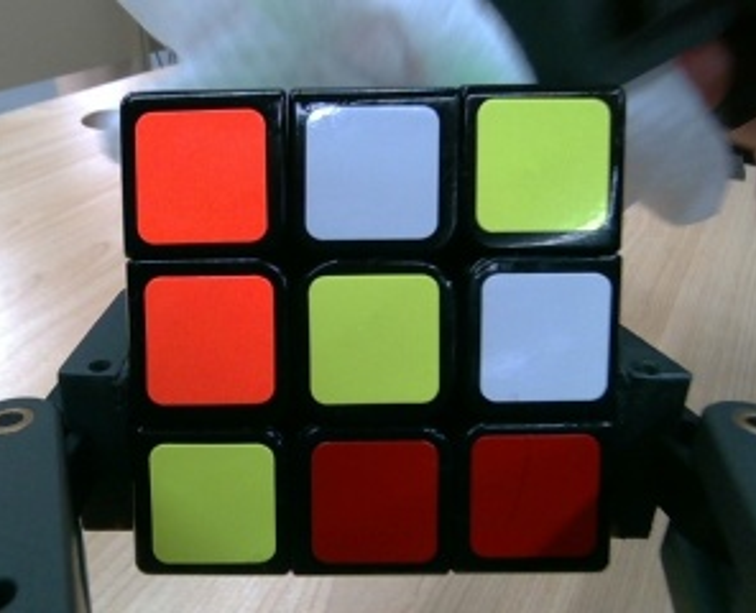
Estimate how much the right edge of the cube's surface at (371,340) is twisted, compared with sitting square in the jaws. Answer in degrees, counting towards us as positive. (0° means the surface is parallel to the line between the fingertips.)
4
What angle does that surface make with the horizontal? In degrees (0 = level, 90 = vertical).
62°
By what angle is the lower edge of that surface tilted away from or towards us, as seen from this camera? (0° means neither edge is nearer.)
13° away from us
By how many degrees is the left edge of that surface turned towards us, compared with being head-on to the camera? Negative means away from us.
5
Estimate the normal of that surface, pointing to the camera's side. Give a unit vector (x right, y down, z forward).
x=0.09, y=0.17, z=-0.98
